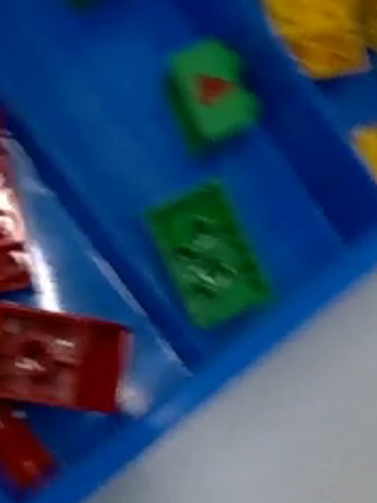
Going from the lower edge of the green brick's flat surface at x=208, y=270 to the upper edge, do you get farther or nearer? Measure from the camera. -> Farther.
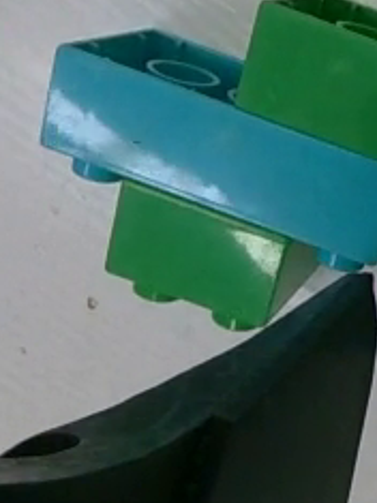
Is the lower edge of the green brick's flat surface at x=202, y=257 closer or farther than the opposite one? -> Farther.
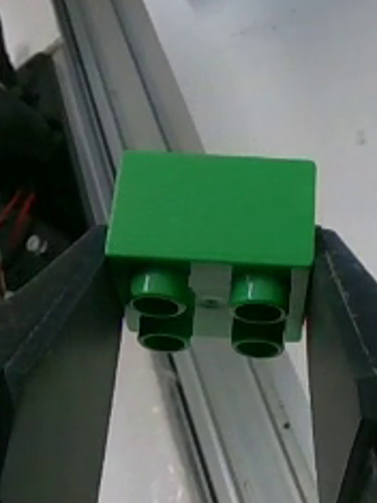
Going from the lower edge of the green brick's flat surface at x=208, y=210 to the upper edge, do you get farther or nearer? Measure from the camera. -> Farther.
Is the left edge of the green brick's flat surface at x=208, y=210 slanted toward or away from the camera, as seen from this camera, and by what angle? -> Away by 3°.
